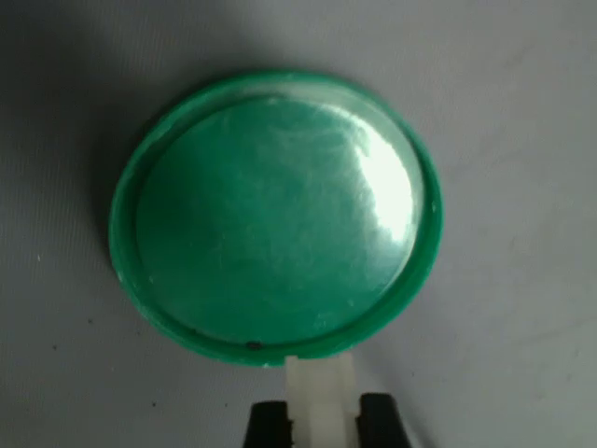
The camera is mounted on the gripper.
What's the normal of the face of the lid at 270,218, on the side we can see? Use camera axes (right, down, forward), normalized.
[0.13, 0.48, -0.87]
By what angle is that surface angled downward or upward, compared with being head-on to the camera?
28 deg down
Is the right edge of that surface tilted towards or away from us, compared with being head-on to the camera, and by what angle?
6 deg away
